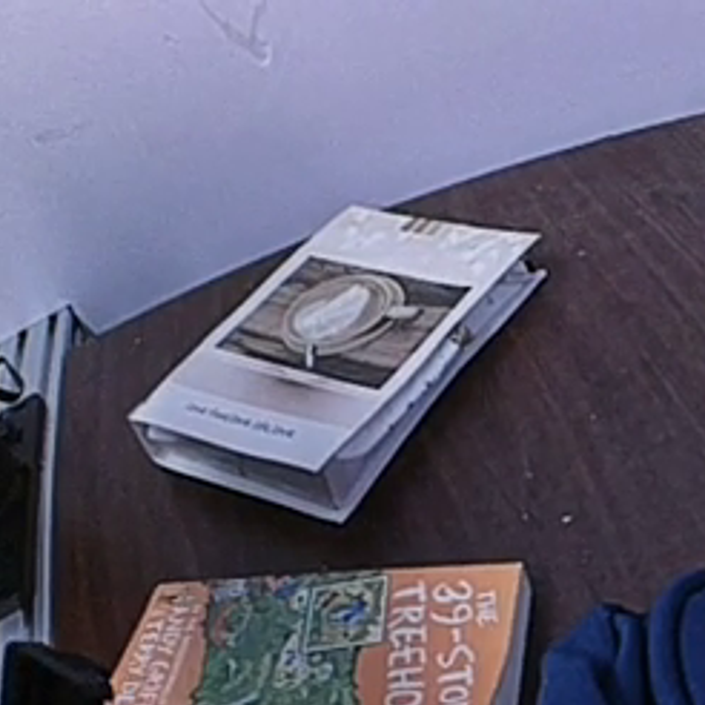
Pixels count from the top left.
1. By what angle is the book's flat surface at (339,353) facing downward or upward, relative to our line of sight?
54 deg upward
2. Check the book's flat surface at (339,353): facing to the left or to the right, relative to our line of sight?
To the left
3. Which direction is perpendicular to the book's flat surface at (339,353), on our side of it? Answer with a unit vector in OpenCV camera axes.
x=-0.26, y=-0.77, z=-0.57
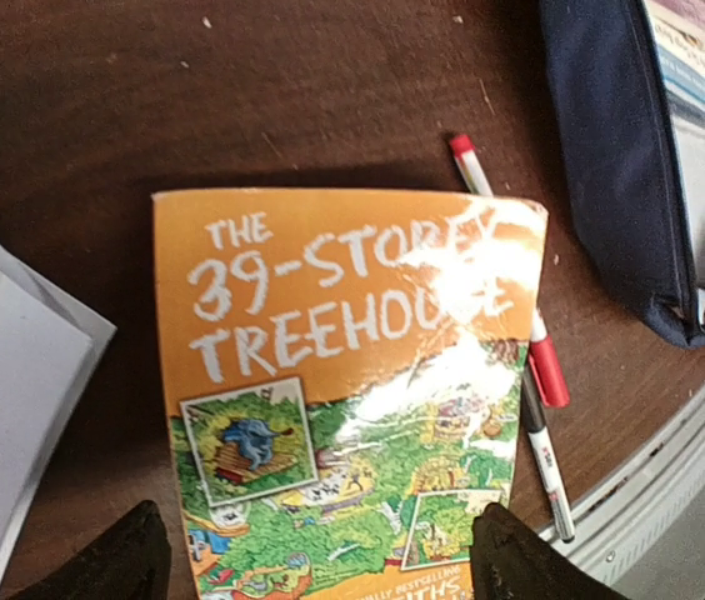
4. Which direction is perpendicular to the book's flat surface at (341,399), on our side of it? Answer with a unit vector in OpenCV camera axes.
x=0.33, y=0.07, z=-0.94
